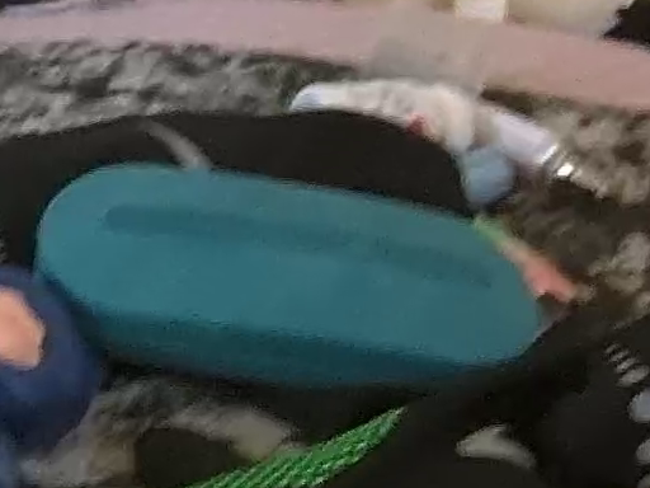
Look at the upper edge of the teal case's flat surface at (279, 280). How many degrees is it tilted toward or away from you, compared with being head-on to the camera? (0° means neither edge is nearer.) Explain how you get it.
Normal (right, down, forward): [0.26, -0.58, -0.77]
Result: Away from me by 34 degrees
